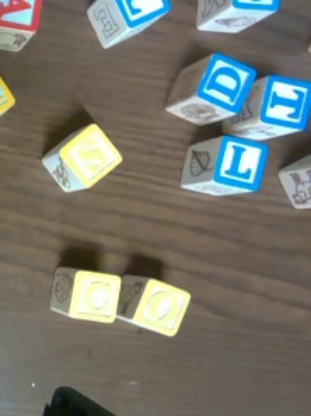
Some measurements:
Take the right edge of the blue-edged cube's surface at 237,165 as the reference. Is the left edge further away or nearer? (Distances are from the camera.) nearer
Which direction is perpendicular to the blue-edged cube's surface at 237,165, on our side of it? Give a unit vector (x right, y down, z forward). (0.55, -0.05, -0.83)
